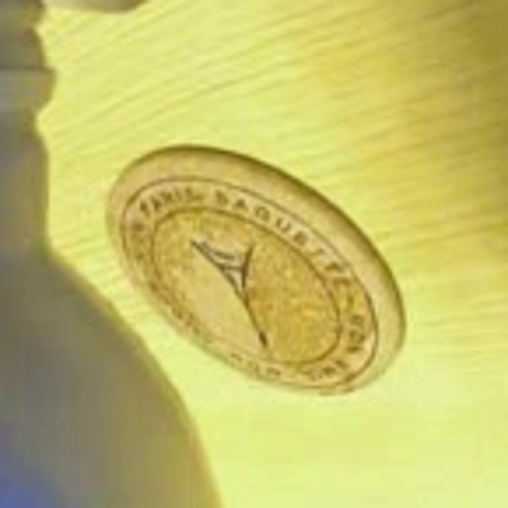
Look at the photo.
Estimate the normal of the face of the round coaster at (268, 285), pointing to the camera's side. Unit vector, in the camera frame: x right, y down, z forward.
x=-0.38, y=0.62, z=-0.68
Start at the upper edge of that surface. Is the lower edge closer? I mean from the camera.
no
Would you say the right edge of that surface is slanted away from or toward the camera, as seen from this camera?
toward the camera
